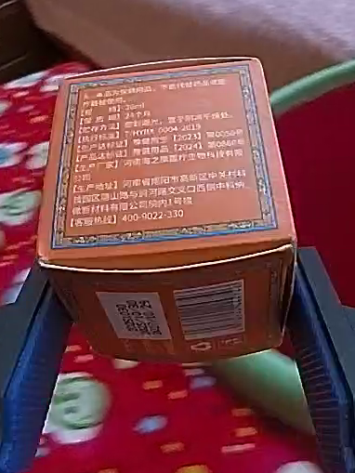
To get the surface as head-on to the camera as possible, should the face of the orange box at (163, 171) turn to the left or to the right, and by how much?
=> Turn it to the right by 9°.
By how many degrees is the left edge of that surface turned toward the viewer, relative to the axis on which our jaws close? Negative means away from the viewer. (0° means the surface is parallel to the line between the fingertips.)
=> -6
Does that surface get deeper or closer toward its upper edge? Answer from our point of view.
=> Deeper.
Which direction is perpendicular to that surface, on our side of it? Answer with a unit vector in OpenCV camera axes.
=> [-0.11, -0.50, -0.86]
